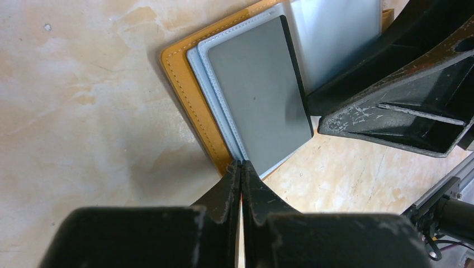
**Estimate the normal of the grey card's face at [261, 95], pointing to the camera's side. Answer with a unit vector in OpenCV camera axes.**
x=0.50, y=0.21, z=-0.84

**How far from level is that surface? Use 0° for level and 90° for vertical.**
4°

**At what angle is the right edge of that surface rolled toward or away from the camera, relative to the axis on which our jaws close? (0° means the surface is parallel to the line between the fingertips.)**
31° away from the camera

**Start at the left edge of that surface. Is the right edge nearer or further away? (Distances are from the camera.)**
Further away

